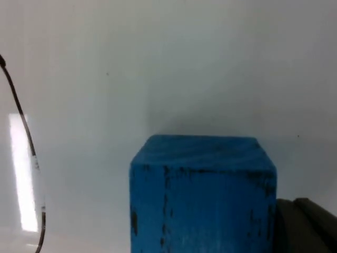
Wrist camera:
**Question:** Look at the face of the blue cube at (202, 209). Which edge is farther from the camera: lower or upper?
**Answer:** lower

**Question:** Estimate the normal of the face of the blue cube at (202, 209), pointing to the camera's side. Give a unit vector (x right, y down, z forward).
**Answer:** x=-0.15, y=0.09, z=-0.98

